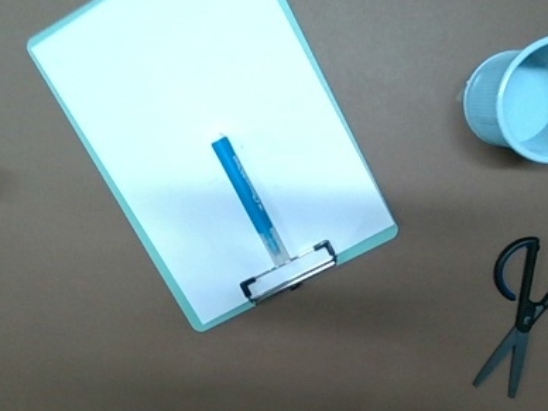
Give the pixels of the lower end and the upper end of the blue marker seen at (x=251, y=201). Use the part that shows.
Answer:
(x=283, y=263) and (x=218, y=139)
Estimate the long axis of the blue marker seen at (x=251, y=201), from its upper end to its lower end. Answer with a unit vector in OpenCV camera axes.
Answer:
x=0.45, y=0.87, z=0.18
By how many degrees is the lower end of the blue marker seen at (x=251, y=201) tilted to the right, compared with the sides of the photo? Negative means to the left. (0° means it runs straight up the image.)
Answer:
28
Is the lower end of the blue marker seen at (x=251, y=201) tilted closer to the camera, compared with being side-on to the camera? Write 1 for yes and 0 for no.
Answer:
0
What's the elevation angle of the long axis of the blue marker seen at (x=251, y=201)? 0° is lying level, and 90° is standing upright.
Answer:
4°
